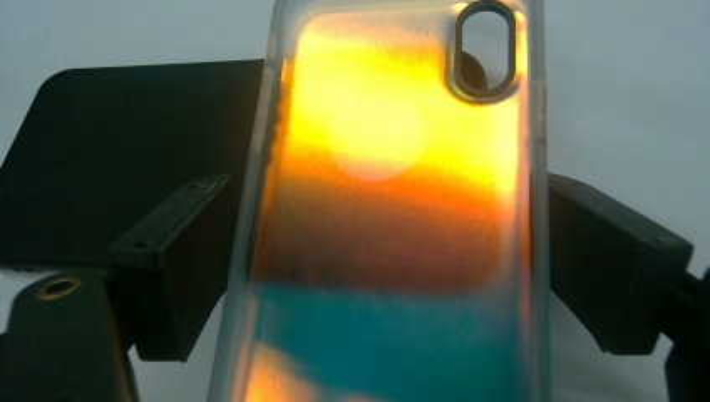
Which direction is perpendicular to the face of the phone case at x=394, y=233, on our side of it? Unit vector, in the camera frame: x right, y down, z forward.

[-0.12, -0.23, -0.96]

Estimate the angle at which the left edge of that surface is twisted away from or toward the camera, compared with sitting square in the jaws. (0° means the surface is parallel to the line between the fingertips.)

Away by 8°.

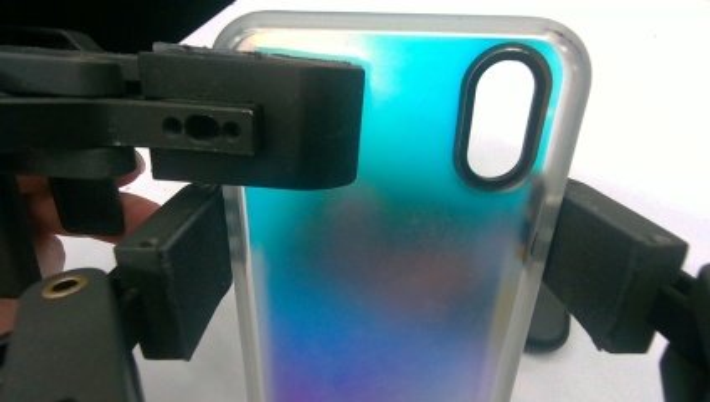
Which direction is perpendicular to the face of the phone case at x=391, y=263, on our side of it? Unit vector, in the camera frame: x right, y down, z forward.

[-0.02, 0.34, -0.94]

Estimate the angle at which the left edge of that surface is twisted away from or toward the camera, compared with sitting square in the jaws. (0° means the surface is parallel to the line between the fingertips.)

Away by 2°.

